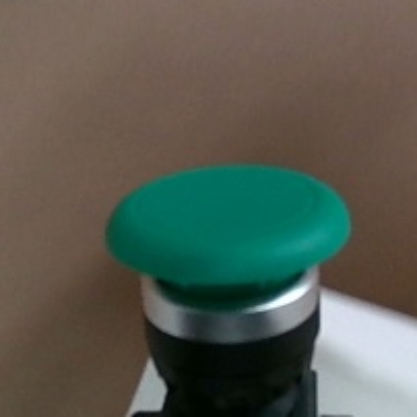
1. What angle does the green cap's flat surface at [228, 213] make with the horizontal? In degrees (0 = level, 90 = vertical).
83°
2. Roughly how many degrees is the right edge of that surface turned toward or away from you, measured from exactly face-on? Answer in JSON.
{"direction": "toward", "degrees": 5}
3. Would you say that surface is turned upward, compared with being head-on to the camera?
Yes
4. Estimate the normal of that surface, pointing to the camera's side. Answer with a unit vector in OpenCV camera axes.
(-0.05, -0.90, -0.44)
